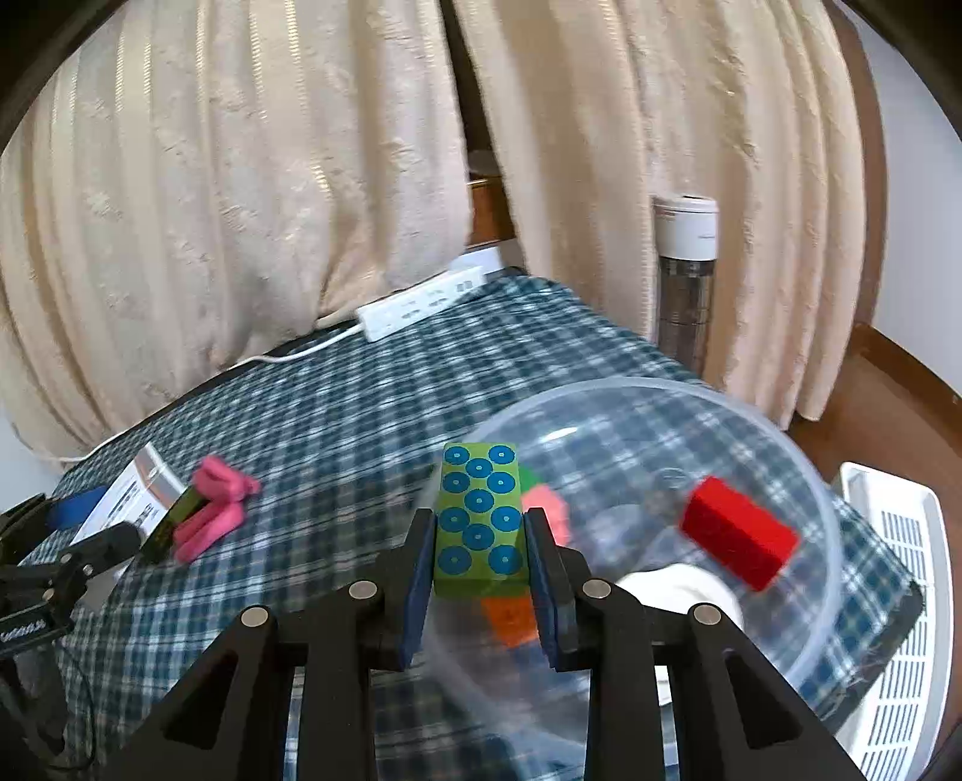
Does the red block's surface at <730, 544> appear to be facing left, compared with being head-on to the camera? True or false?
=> True
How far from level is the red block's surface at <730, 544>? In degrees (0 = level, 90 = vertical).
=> 87°
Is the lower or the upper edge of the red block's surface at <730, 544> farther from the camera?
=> Lower
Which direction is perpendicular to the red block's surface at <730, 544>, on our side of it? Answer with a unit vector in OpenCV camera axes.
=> [-0.85, 0.38, -0.35]
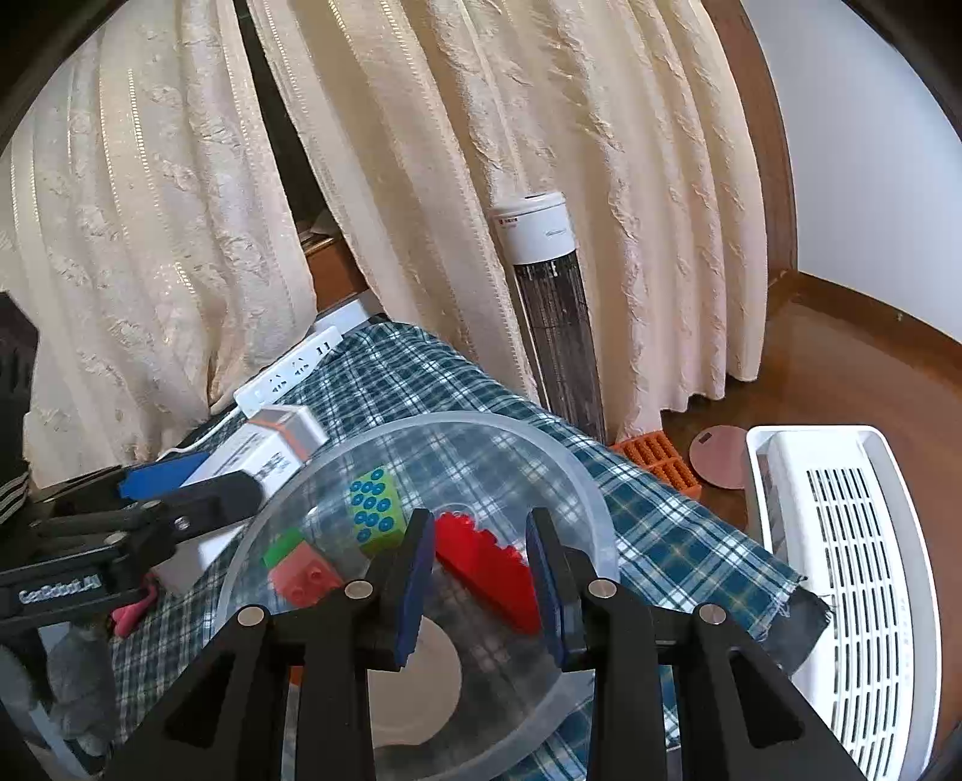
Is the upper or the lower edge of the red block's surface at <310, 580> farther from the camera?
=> Upper
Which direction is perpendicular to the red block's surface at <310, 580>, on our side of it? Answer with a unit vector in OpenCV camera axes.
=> [0.00, -0.70, -0.72]
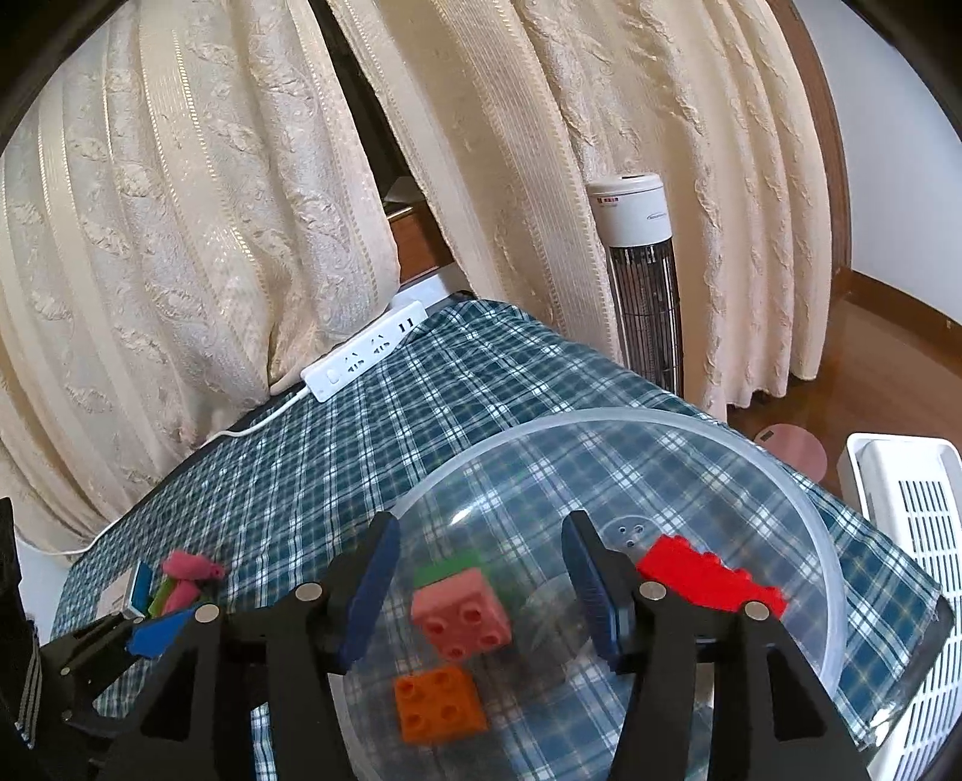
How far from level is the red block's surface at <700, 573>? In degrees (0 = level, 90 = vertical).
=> 12°
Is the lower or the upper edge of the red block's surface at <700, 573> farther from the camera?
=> Upper
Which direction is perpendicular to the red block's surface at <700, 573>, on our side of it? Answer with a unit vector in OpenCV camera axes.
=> [-0.20, -0.89, -0.41]
